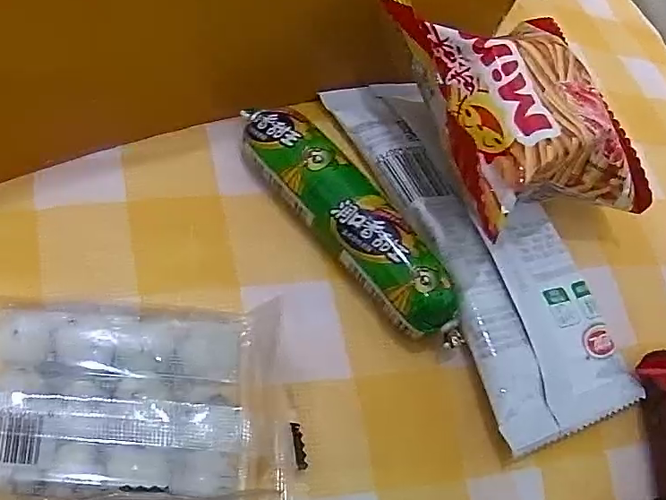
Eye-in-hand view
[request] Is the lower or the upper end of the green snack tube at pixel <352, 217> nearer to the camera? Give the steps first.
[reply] Ends: lower <446, 333>; upper <250, 108>
Axis, upper to lower (right, down, forward): [0.62, 0.74, -0.24]
Result: Lower.
